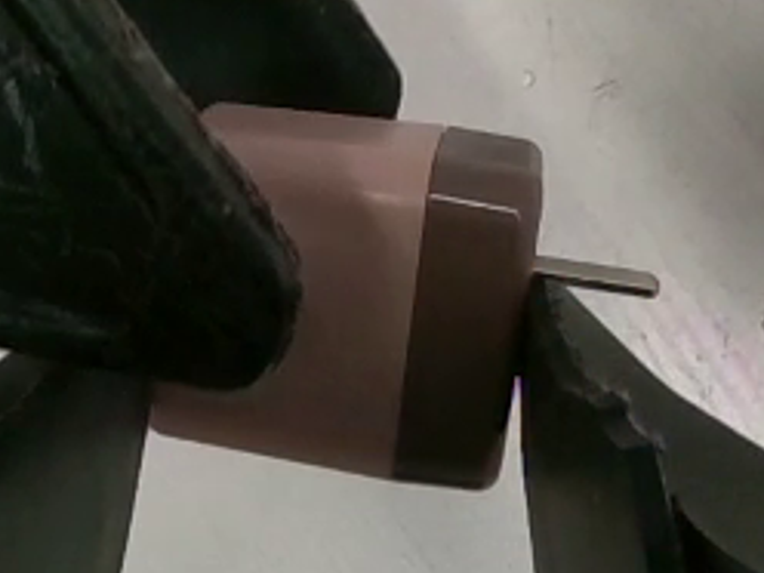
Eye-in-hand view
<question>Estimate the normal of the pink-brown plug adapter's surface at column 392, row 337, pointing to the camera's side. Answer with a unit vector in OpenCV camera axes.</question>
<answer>x=-0.10, y=0.33, z=-0.94</answer>
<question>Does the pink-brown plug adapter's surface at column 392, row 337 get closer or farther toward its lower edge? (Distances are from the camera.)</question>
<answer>farther</answer>
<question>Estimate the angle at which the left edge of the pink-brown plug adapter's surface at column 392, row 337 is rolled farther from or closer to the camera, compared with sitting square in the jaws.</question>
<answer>farther from the camera by 5°</answer>
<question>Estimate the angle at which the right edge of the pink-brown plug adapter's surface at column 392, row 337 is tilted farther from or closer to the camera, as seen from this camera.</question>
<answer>closer to the camera by 6°</answer>
